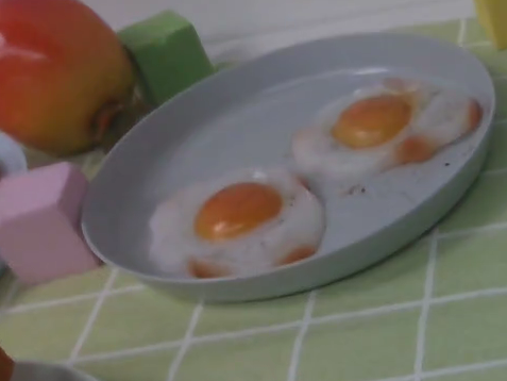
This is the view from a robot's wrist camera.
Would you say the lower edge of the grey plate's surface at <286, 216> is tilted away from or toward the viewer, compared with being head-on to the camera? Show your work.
Normal (right, down, forward): [-0.35, -0.77, -0.54]
Result: Toward the viewer
